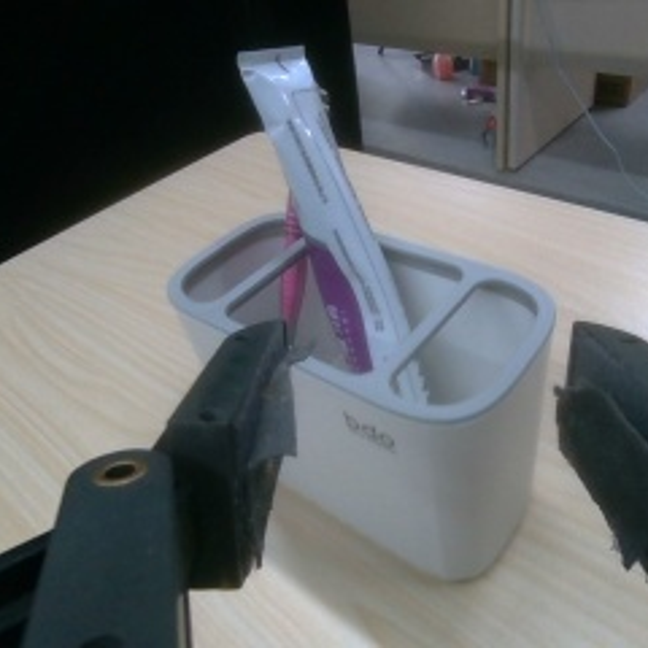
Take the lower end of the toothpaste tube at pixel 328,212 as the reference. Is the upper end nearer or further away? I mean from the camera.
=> nearer
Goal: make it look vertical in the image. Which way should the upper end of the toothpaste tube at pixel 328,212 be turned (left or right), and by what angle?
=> turn it 19° right
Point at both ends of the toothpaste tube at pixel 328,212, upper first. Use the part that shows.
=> 269,43 and 382,365
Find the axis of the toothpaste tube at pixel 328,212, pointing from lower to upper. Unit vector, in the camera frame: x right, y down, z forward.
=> [-0.33, -0.88, -0.35]
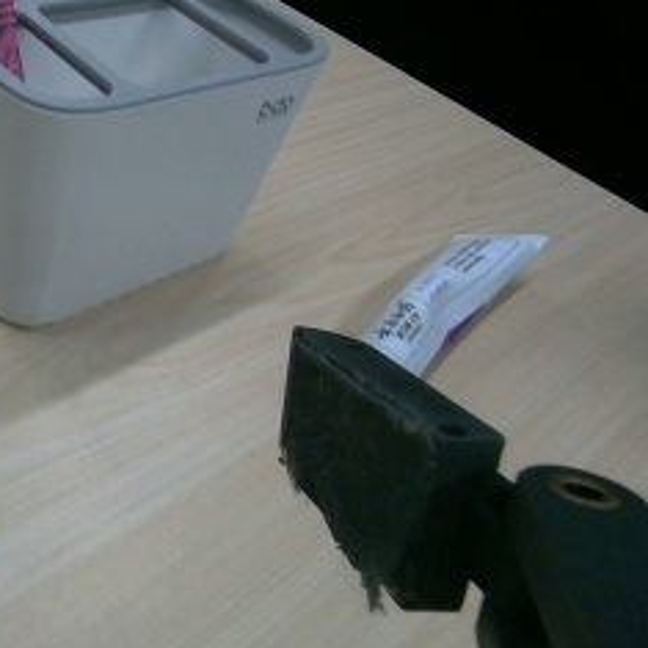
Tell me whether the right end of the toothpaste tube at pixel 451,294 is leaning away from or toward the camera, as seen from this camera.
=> away from the camera
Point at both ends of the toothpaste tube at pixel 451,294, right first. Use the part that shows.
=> 526,224 and 384,357
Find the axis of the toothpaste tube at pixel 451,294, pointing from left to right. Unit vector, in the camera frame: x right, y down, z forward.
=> [0.48, -0.41, 0.77]
